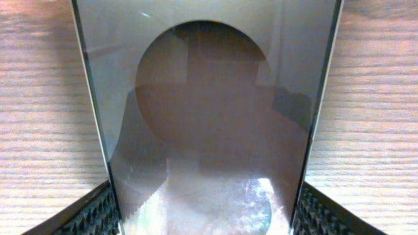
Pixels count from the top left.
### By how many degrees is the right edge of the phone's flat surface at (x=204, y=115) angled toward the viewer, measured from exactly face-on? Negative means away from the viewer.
1

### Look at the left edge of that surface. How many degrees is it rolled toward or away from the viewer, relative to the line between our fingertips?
toward by 1°

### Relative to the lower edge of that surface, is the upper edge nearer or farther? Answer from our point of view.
nearer

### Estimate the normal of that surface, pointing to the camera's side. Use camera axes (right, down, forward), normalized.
(0.01, 0.30, -0.95)

